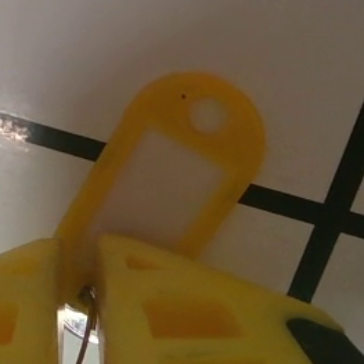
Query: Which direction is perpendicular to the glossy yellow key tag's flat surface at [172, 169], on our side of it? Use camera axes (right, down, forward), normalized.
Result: (-0.06, 0.45, -0.89)
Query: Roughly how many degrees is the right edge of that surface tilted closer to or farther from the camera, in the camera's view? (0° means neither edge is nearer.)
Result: Closer to the camera by 5°.
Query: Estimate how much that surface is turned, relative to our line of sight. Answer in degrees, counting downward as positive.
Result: 25
